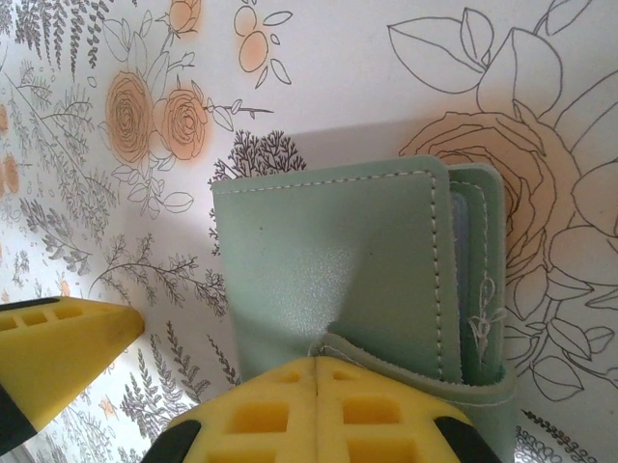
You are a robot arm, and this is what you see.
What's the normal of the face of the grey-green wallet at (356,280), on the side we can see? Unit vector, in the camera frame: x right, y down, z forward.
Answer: [-0.61, 0.18, -0.77]
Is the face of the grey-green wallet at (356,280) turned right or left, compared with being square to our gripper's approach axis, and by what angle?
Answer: 38° left
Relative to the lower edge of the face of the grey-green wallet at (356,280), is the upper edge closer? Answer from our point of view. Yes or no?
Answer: Yes
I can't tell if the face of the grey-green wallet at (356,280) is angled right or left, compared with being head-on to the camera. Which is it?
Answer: Left
